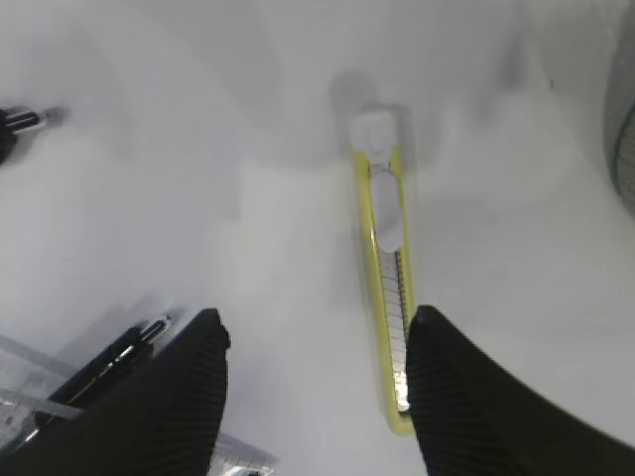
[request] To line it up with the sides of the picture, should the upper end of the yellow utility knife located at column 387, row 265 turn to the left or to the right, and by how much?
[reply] Turn it 4 degrees to the right.
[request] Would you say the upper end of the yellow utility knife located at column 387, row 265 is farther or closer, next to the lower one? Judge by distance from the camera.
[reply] Closer.
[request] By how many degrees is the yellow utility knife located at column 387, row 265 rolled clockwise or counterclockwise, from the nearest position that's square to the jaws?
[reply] 7 degrees counterclockwise.
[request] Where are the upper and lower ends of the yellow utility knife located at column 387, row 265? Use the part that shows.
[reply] column 375, row 109 and column 400, row 434
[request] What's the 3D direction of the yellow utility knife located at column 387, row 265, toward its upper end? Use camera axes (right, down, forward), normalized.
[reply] (-0.12, -0.92, -0.38)
